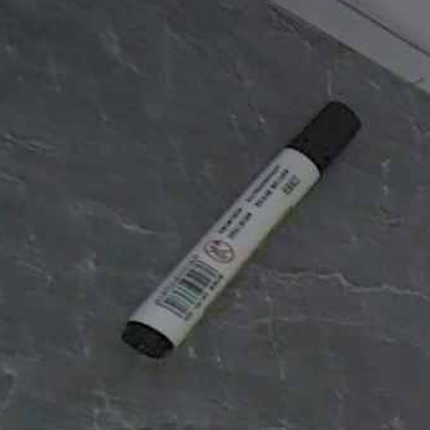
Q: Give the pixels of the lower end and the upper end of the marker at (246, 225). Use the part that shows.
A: (137, 350) and (349, 107)
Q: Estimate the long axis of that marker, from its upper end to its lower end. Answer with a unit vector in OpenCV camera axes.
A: [-0.53, 0.68, -0.50]
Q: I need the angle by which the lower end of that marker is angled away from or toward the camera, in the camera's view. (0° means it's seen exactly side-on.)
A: Toward by 31°
